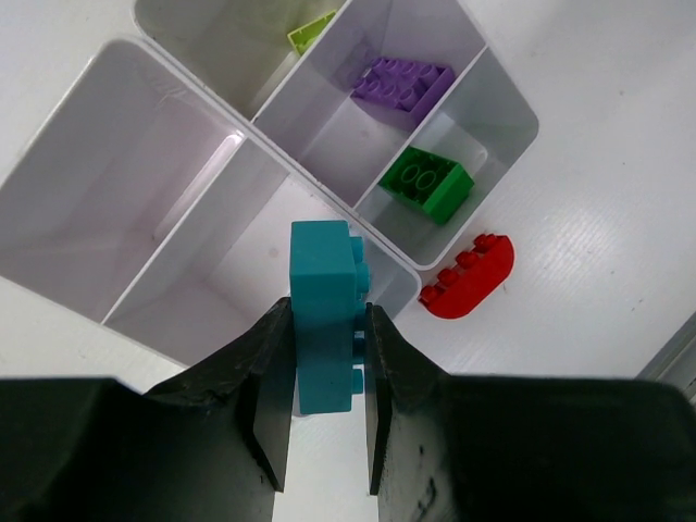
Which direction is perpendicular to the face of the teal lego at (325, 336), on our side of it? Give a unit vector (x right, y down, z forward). x=0.06, y=0.55, z=-0.84
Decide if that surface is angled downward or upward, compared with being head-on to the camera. Down.
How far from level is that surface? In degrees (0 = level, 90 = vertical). 30°.
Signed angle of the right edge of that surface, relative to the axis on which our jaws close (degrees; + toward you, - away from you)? -4
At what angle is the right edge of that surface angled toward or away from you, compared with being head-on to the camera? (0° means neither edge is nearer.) Away by 2°.
